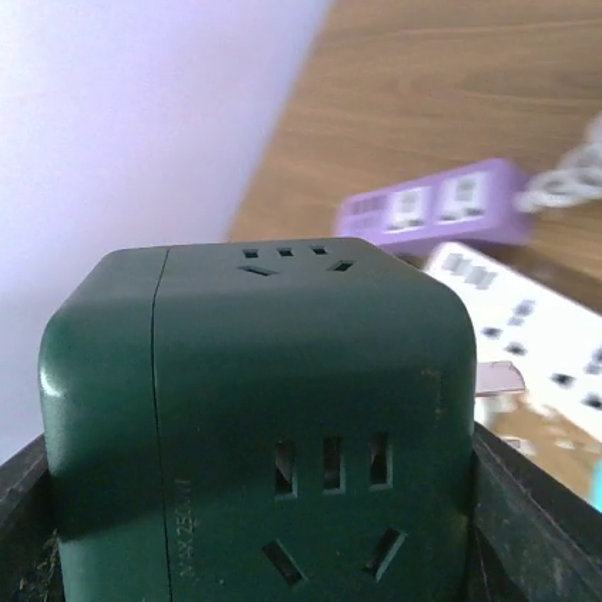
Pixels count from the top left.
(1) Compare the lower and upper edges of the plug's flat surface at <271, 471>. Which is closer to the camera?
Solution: Upper
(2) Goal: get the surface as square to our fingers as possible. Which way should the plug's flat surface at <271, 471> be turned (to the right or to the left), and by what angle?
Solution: Turn it left by 7 deg
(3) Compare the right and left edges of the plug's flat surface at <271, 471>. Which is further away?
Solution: Right
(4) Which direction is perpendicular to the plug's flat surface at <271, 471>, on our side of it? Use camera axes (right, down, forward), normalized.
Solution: x=0.18, y=0.19, z=-0.97
